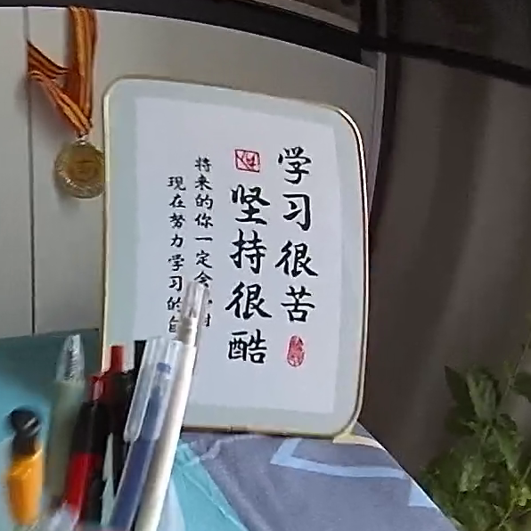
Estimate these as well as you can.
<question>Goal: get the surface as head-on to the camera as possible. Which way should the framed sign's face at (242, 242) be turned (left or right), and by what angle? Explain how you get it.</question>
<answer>Normal (right, down, forward): [0.34, -0.11, -0.93]
Result: Turn it 18 degrees left.</answer>
